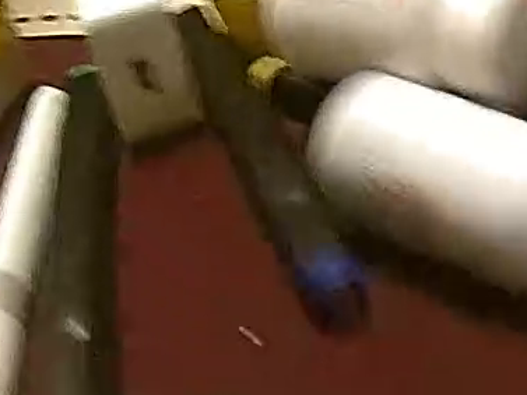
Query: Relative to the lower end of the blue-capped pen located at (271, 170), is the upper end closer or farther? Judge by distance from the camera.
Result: Farther.
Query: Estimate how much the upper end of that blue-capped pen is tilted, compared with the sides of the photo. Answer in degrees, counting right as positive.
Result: -27
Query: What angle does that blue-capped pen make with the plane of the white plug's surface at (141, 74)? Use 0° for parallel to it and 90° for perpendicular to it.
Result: 81 degrees.
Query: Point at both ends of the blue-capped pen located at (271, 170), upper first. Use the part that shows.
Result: (187, 12) and (352, 330)
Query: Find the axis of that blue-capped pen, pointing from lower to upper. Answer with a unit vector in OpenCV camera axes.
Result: [-0.28, -0.58, 0.76]
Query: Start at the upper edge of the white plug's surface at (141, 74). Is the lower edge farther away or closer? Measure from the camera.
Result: Farther away.
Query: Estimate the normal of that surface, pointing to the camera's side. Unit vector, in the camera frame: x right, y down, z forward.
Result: [0.16, 0.52, -0.84]
